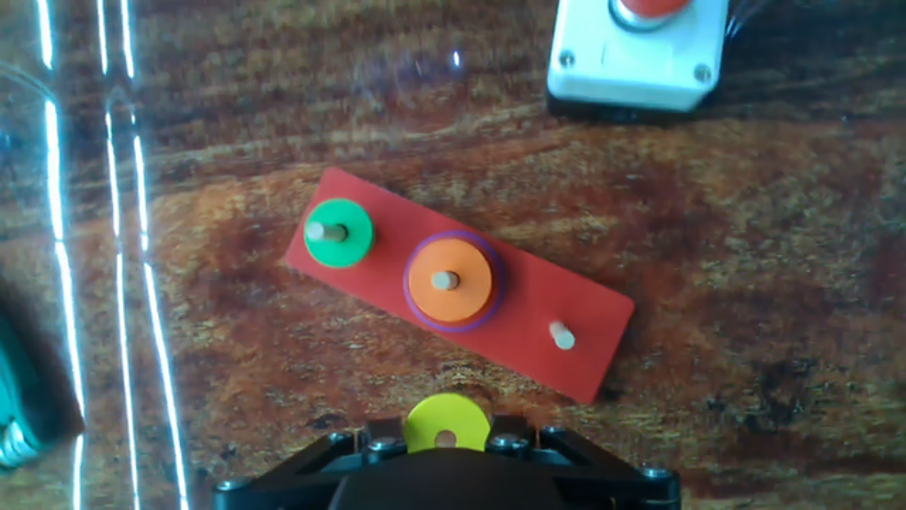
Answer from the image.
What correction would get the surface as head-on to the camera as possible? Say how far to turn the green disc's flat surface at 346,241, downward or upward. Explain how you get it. Normal (right, down, forward): [0.00, -0.14, -0.99]
Result: turn it 9° down
